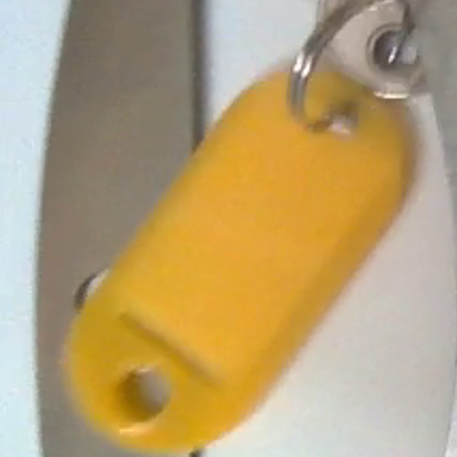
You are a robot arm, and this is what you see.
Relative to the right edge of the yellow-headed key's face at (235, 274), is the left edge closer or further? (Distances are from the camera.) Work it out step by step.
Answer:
Normal (right, down, forward): [-0.46, 0.00, -0.89]
Result: further
